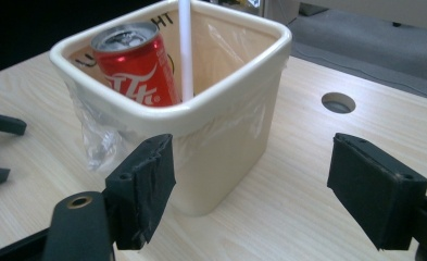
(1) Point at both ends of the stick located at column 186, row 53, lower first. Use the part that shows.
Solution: column 188, row 101 and column 184, row 0
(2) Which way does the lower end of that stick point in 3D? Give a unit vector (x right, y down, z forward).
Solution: (0.04, 1.00, 0.04)
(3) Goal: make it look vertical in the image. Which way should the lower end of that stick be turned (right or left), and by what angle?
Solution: turn it left by 3°
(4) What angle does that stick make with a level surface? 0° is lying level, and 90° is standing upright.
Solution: 45°
